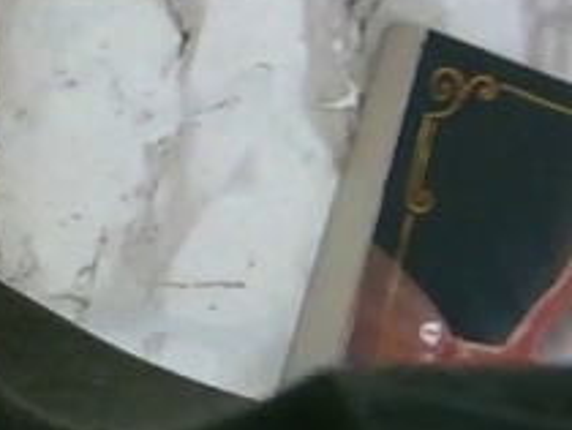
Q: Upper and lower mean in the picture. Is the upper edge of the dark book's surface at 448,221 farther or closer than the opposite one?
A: Closer.
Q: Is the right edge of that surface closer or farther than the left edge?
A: Farther.
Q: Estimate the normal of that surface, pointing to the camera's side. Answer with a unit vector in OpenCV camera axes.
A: x=0.67, y=0.14, z=-0.73
